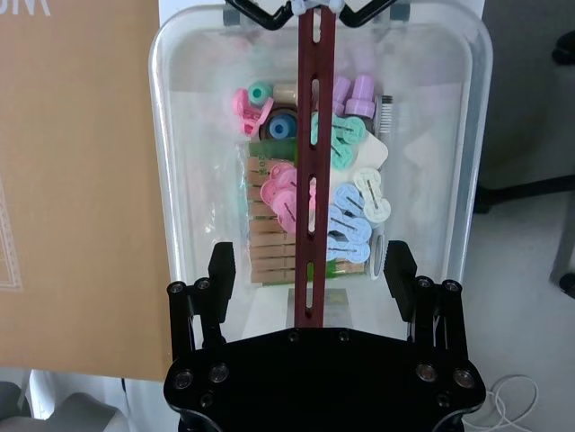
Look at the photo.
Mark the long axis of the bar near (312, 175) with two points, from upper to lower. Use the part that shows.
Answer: (316, 7) and (307, 327)
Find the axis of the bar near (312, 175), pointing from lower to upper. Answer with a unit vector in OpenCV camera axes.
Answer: (0.00, -0.93, -0.36)
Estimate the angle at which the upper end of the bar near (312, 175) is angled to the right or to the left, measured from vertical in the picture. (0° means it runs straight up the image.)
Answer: 2 degrees to the right
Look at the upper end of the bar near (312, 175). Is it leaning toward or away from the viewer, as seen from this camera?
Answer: toward the viewer
